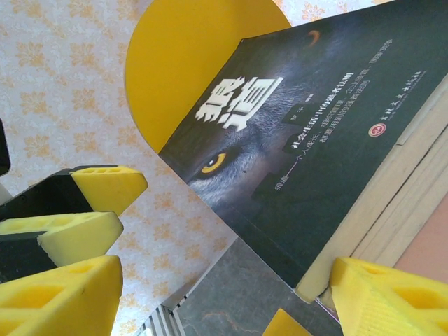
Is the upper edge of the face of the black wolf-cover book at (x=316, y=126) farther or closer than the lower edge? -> farther
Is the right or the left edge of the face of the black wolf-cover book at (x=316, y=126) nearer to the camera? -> right
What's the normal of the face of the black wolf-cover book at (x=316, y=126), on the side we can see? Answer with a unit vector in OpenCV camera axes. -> (-0.67, -0.56, -0.49)
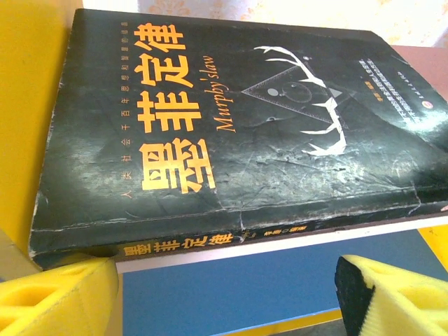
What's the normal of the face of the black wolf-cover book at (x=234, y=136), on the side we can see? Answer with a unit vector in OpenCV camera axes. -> (0.16, -0.60, -0.78)
